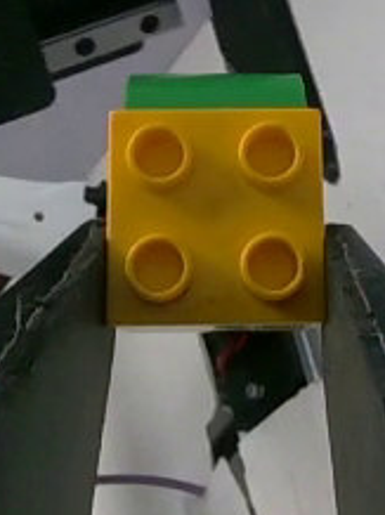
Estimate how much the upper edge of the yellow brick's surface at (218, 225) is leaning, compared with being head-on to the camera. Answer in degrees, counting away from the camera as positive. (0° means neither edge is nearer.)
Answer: 4
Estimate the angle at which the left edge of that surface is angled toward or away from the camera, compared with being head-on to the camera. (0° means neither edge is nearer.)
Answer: away from the camera by 2 degrees
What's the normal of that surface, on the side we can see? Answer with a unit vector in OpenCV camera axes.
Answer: [-0.06, -0.04, -1.00]
